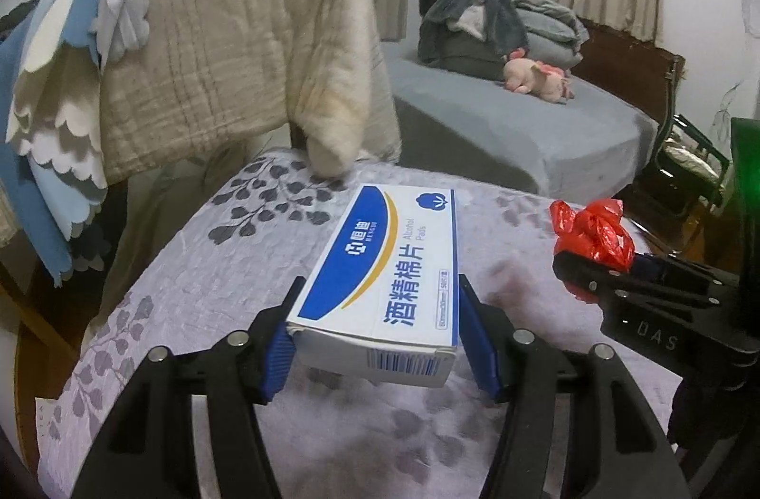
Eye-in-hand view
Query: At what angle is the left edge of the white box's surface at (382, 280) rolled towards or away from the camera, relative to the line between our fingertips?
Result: away by 2 degrees
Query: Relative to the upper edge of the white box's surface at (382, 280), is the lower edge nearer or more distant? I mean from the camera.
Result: nearer
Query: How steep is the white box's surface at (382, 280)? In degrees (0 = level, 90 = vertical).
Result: 7 degrees
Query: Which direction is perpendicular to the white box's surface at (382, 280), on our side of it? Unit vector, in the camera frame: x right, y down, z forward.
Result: [-0.02, -0.75, -0.66]
